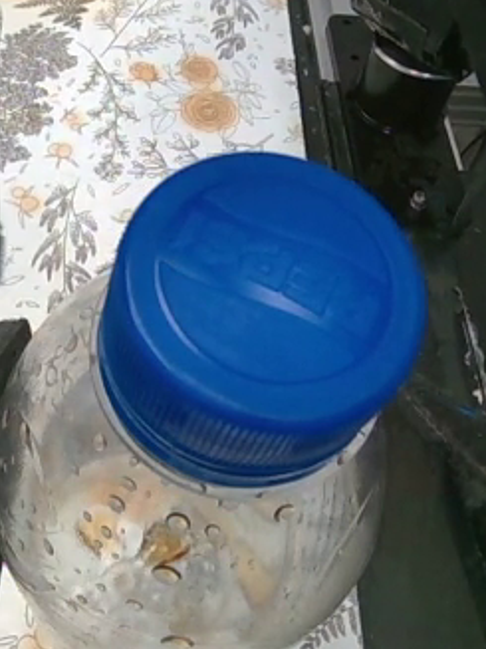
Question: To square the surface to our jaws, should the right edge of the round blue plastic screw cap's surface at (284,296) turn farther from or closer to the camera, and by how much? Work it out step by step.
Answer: Normal (right, down, forward): [0.19, -0.42, -0.89]
Line between the fingertips: [1.00, 0.00, 0.06]
Result: turn it 8° closer to the camera

